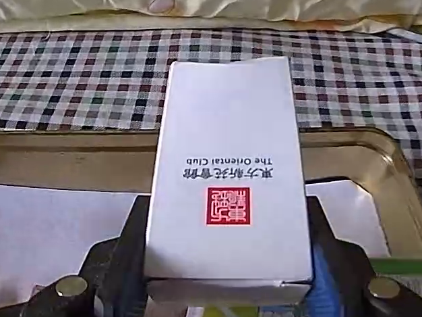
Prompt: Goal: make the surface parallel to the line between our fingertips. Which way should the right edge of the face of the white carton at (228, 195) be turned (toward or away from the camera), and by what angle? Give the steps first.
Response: Normal (right, down, forward): (-0.01, -0.52, -0.85)
Line between the fingertips: (1.00, 0.00, -0.03)
Result: 0 degrees

